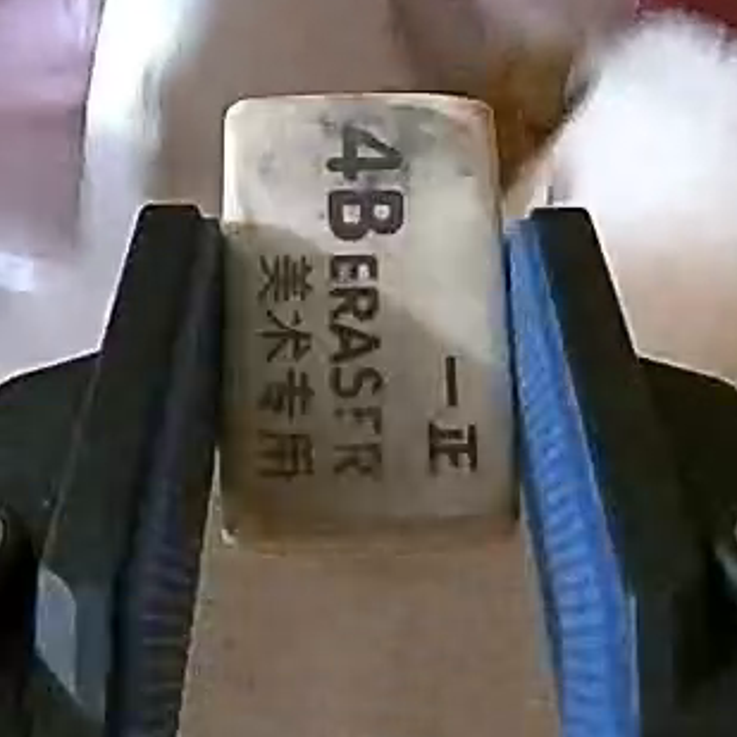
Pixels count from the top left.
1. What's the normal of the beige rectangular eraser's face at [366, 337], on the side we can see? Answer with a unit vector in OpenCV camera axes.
[0.02, -0.22, -0.98]
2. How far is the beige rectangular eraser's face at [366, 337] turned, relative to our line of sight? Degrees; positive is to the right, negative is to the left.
1
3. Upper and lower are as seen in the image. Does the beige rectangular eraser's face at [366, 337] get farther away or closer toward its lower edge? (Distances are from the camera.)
Closer.
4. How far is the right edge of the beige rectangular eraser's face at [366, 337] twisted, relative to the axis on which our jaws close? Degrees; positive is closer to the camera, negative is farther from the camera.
-1
